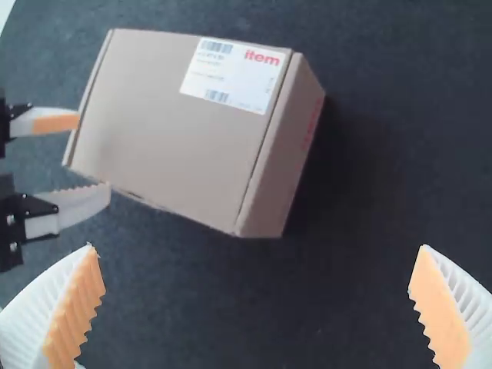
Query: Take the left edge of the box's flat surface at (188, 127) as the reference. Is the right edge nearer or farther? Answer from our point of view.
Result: nearer
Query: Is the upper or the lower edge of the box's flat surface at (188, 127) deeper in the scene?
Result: the upper edge
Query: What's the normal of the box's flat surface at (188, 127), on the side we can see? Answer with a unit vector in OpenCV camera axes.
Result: (-0.37, -0.12, -0.92)
